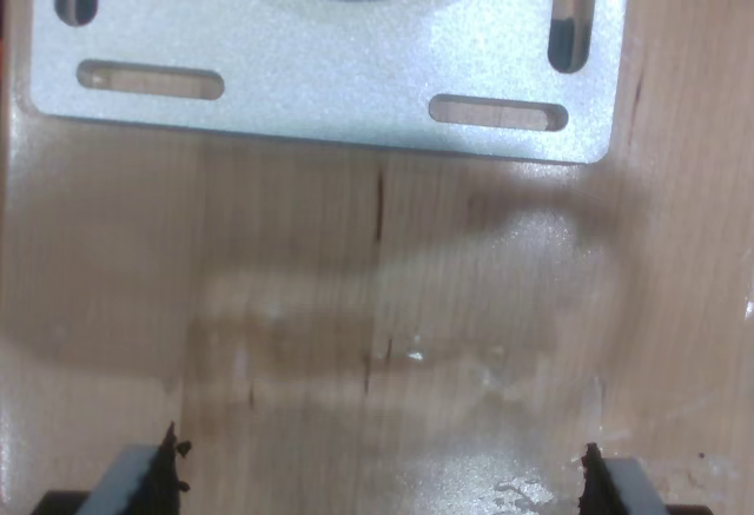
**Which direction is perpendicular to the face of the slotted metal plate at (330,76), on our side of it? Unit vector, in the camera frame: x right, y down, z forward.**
x=0.03, y=0.14, z=-0.99

